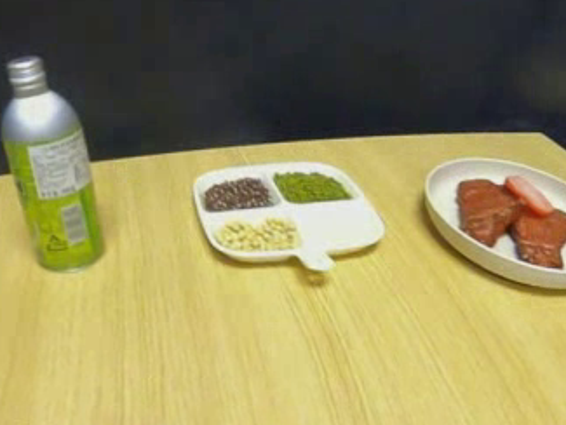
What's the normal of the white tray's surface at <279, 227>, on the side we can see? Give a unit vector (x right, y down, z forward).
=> [0.00, -0.84, -0.55]
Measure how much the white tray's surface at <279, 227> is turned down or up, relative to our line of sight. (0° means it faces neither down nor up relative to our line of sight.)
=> up by 55 deg
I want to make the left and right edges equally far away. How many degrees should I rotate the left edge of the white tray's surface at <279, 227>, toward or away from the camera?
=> 0 deg
